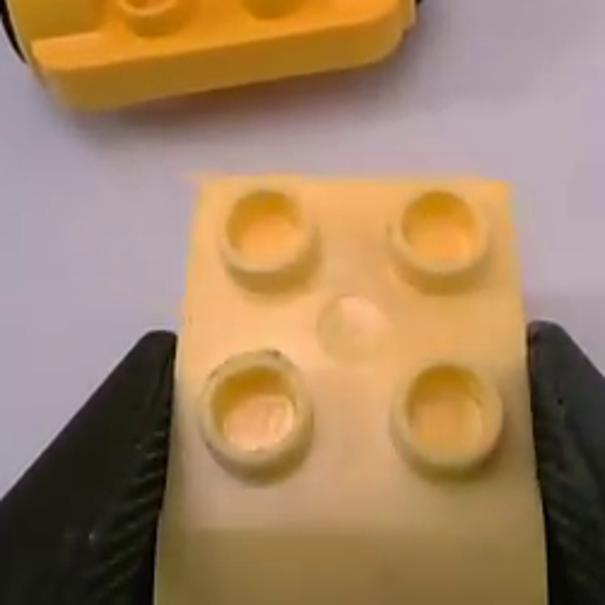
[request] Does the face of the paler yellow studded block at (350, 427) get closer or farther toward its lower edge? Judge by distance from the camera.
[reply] closer
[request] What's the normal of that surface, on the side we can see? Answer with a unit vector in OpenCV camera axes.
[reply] (-0.03, -0.34, -0.94)
